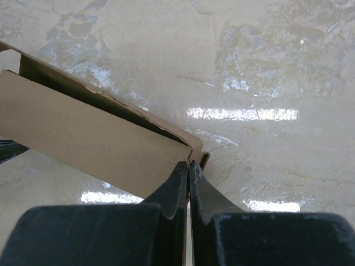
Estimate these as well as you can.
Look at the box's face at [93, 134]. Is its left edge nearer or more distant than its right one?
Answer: more distant
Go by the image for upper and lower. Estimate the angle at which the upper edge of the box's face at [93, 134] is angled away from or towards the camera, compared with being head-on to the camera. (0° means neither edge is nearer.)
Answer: 8 degrees away
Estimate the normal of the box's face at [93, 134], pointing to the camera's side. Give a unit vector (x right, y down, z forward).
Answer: (-0.12, -0.13, -0.98)
